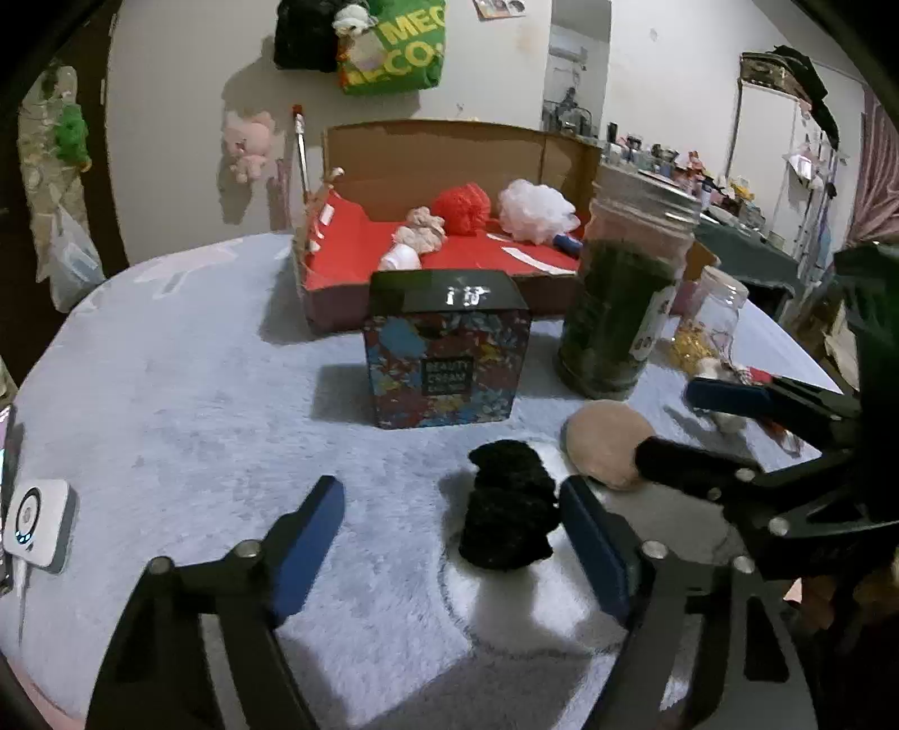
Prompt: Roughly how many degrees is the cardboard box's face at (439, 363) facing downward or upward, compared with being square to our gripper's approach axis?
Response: 27 degrees downward

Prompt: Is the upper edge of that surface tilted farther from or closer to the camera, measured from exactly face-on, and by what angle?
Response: 38 degrees closer to the camera

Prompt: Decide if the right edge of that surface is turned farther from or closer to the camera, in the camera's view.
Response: farther from the camera

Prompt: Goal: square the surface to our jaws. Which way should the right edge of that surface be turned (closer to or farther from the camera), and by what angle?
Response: turn it 8 degrees closer to the camera

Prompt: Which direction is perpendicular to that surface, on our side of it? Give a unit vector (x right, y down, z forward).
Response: x=0.14, y=0.62, z=-0.77

